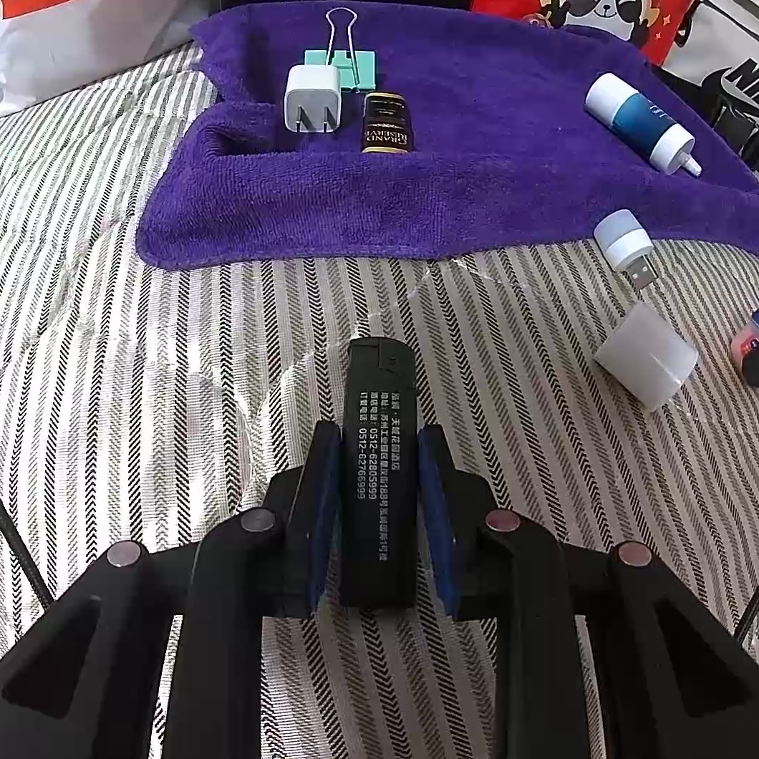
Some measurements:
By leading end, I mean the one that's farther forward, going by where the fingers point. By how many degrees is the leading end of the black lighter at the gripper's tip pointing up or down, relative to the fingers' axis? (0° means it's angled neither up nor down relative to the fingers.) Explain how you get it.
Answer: Ends: upper (380, 336); lower (378, 610)
Axis, lower to upper (right, down, forward): [0.01, -0.94, 0.34]
Fingers: [-0.02, -0.38, 0.92]
Result: 48° up.
